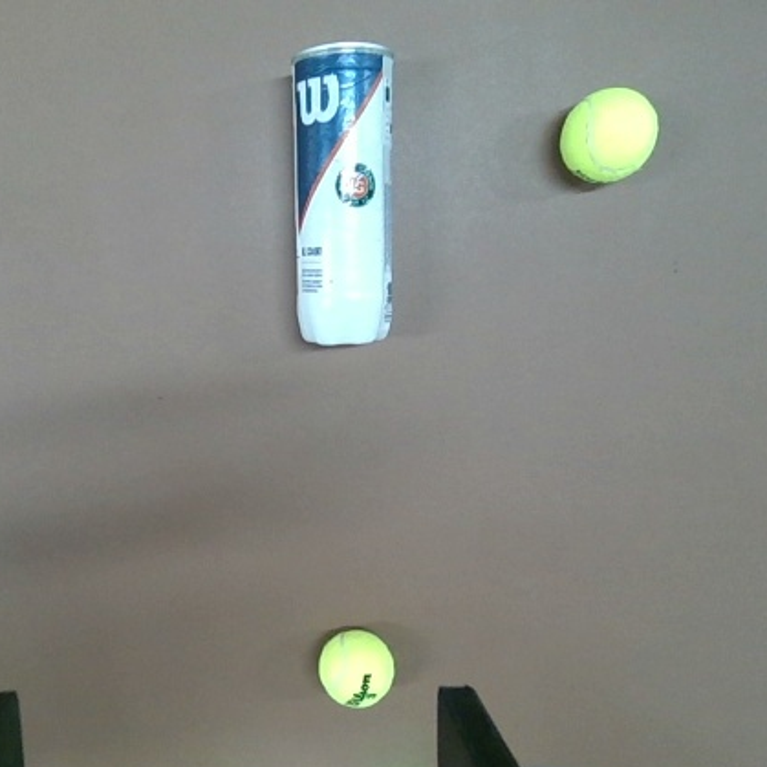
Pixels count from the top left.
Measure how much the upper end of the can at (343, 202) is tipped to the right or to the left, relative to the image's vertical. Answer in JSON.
{"direction": "left", "degrees": 2}
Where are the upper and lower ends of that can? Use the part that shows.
(337, 43) and (347, 344)
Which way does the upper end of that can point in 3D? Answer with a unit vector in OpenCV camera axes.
(-0.02, -0.98, -0.17)
